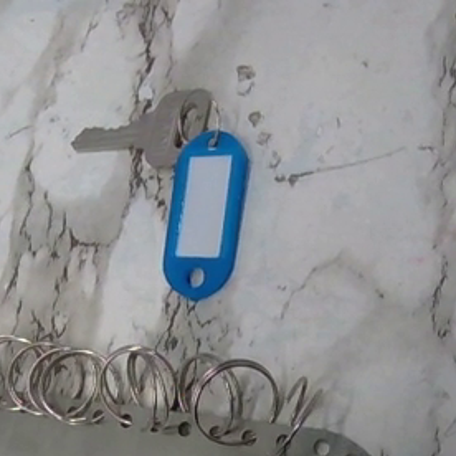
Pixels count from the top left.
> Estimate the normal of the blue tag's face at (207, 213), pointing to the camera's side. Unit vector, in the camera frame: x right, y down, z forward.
x=-0.45, y=-0.32, z=-0.84
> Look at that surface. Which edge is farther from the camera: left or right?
Left
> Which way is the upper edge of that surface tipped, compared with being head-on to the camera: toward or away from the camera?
Away
